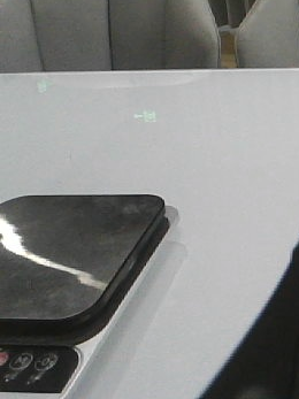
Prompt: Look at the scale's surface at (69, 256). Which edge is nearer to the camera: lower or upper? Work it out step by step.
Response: Normal (right, down, forward): (-0.19, -0.86, -0.48)
Result: lower

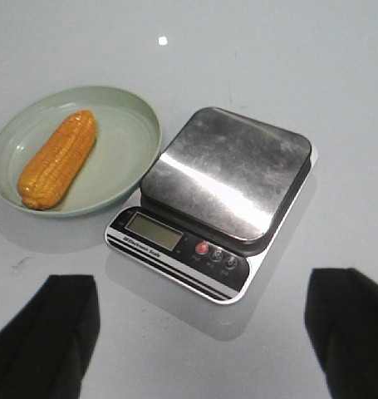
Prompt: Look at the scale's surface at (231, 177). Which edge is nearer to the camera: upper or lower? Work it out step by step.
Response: Normal (right, down, forward): (-0.10, -0.59, -0.80)
Result: lower

